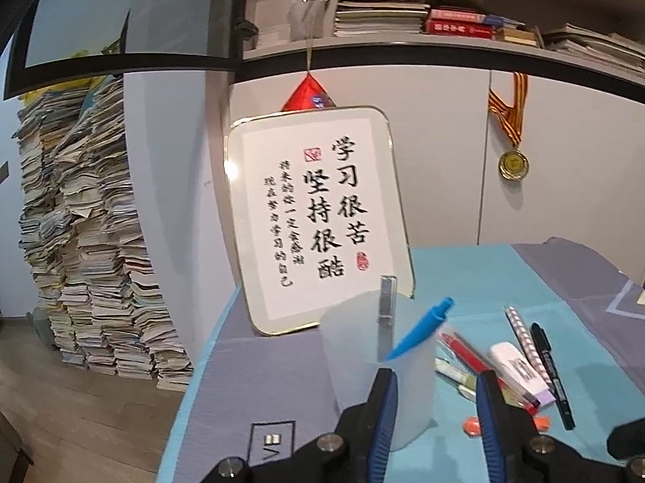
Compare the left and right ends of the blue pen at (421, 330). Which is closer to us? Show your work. Ends: right (453, 300); left (389, 361)
Axis, left to right (right, down, forward): [0.49, -0.71, -0.49]
Result: The right end
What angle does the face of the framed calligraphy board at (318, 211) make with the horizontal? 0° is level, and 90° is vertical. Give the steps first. Normal (right, down, forward): [0.11, -0.08, -0.99]
Up: [-0.12, -0.92, -0.37]
Result: 65 degrees
